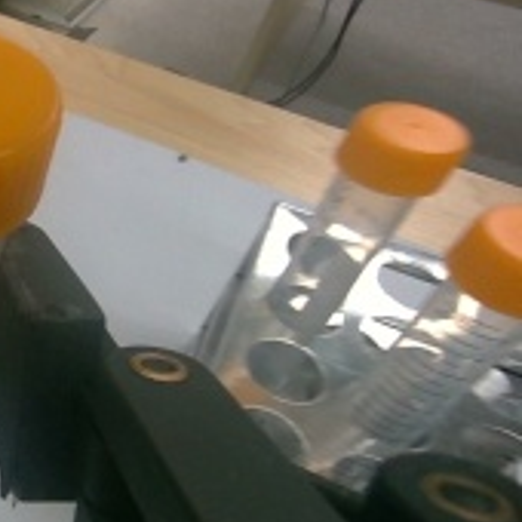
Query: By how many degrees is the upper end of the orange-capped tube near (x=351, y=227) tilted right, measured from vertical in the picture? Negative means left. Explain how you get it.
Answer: Ends: upper (x=427, y=108); lower (x=284, y=332)
Result: 33
